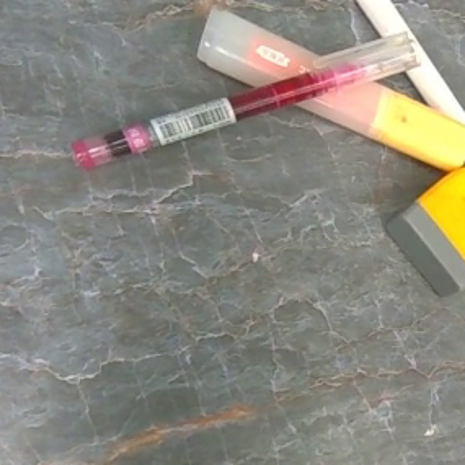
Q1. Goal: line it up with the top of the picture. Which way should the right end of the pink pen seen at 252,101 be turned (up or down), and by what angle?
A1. turn it down by 18°

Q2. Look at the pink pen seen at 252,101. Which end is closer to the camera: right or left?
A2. left

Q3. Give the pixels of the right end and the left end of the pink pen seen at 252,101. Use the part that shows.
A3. 416,47 and 75,160

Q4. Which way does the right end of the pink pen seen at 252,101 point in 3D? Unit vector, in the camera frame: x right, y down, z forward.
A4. (0.91, -0.40, 0.11)

